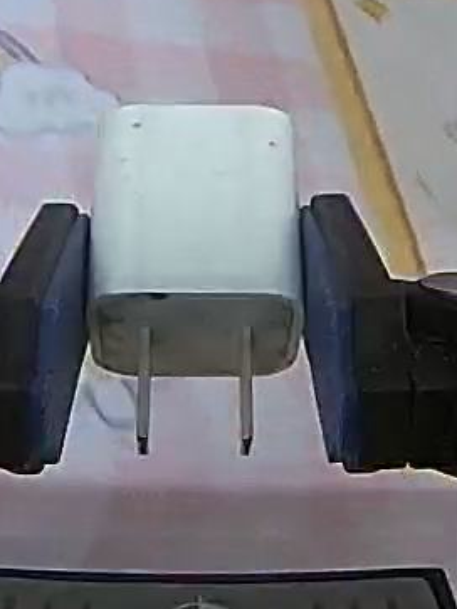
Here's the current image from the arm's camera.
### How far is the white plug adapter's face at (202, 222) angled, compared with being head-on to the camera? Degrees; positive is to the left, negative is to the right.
0

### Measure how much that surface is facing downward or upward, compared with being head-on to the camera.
up by 39 degrees

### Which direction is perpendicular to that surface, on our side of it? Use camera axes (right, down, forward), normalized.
[0.01, -0.58, -0.81]

